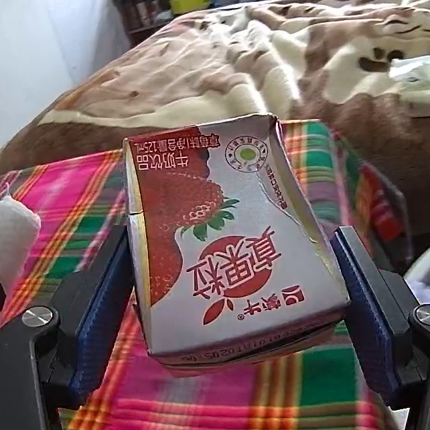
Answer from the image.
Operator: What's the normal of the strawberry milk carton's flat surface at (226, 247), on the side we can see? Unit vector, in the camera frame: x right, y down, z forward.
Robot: [-0.12, -0.52, -0.85]
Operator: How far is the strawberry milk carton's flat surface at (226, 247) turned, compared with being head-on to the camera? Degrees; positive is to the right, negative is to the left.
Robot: -6
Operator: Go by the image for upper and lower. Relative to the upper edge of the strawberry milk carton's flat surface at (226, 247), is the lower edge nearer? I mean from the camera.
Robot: Yes.
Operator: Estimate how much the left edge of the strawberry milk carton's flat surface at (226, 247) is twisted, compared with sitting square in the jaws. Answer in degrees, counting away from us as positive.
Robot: 6
